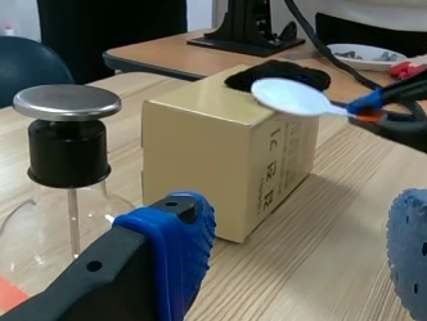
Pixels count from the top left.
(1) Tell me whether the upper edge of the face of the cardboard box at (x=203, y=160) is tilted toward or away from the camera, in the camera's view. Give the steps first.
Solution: Normal (right, down, forward): (-0.44, 0.35, -0.83)
Result: Toward the camera.
